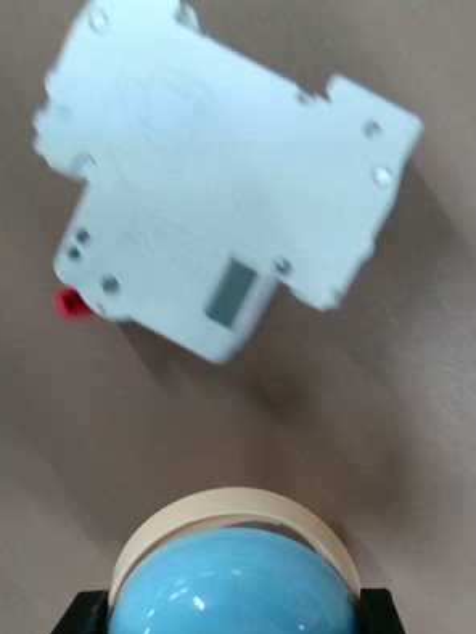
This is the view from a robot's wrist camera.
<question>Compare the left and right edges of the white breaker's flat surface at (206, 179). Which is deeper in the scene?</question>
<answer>Left</answer>
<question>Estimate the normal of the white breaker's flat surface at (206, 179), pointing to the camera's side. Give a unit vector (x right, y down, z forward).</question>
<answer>x=-0.16, y=0.10, z=-0.98</answer>
